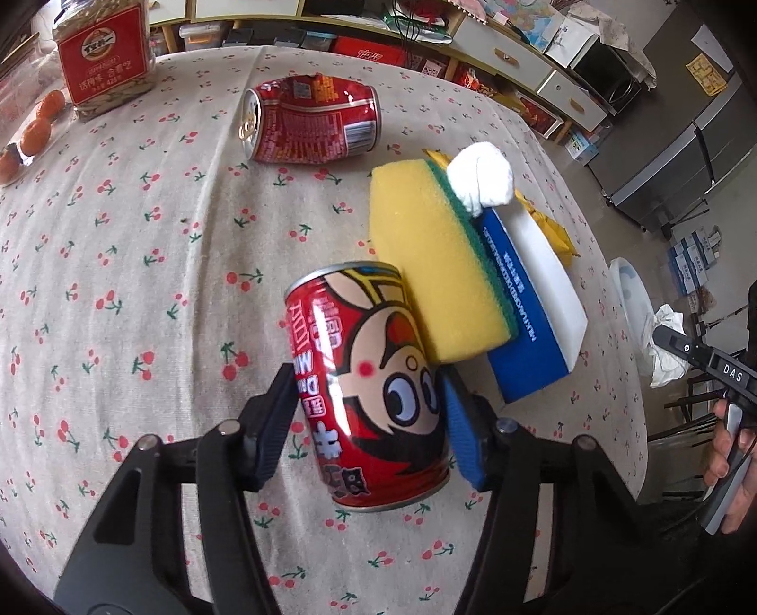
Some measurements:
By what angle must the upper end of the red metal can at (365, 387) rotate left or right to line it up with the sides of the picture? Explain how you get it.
Ends: upper (338, 264); lower (395, 507)
Result: turn it 13 degrees right

